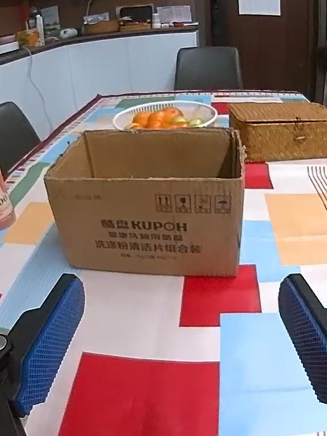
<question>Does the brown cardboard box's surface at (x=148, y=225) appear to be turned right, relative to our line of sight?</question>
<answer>No</answer>
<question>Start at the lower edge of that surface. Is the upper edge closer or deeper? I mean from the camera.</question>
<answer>Closer</answer>
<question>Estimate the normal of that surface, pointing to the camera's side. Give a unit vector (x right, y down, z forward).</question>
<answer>[-0.16, 0.62, -0.77]</answer>
